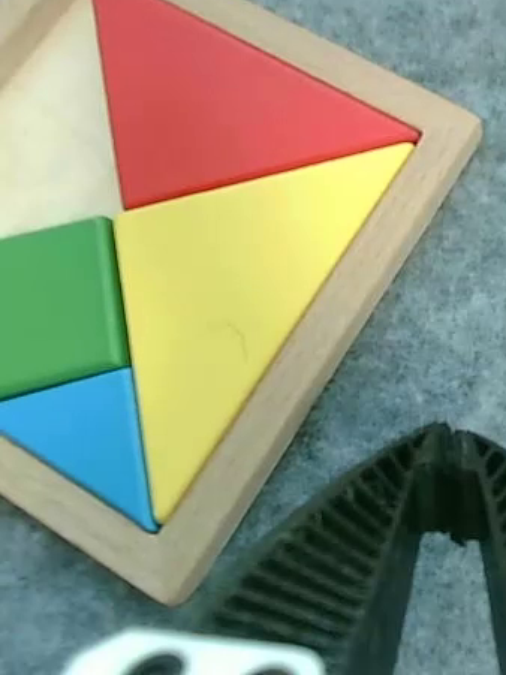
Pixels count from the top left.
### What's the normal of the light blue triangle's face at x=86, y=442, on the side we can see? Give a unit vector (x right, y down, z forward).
(-0.36, -0.21, -0.91)

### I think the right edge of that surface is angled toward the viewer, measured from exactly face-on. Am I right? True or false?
True.

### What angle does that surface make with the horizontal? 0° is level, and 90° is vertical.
1 degree.

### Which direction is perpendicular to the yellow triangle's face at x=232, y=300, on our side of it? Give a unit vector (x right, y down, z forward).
(-0.34, -0.23, -0.91)

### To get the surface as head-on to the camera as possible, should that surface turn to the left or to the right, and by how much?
Turn it to the right by 22 degrees.

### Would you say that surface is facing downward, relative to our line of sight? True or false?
False.

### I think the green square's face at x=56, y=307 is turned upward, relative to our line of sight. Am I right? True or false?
True.

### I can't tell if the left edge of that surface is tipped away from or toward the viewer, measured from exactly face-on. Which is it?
Away from the viewer.

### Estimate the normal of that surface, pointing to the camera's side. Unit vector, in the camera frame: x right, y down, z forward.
(-0.35, -0.23, -0.91)

